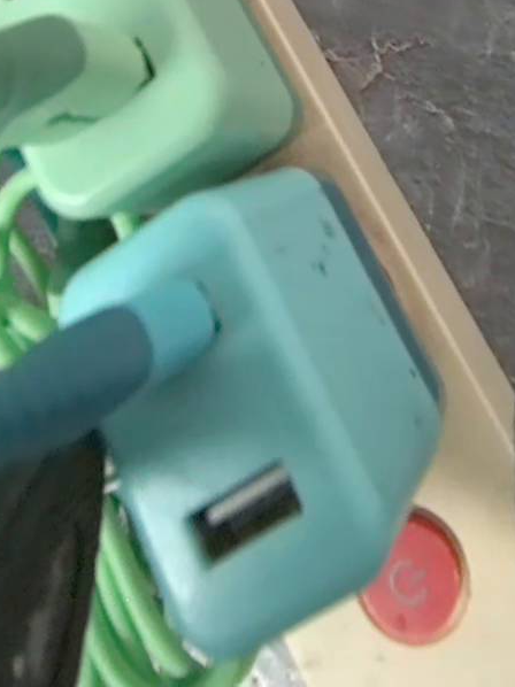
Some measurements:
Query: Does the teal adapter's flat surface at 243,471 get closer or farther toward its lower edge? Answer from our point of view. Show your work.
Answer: Normal (right, down, forward): (-0.17, 0.19, -0.97)
Result: farther
